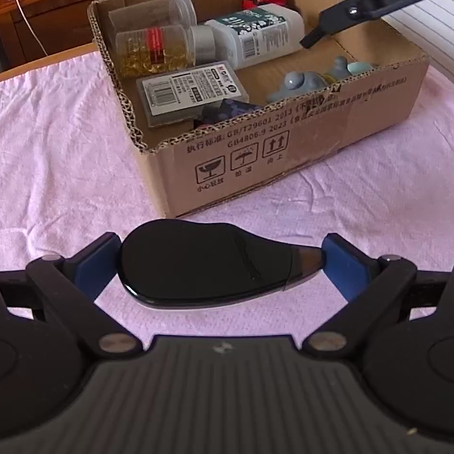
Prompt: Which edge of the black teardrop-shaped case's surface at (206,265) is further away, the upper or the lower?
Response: the upper edge

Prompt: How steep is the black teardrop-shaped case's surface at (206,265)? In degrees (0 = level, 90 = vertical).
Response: 2°

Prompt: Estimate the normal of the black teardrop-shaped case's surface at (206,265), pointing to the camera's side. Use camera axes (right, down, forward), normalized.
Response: (0.02, -0.52, -0.86)

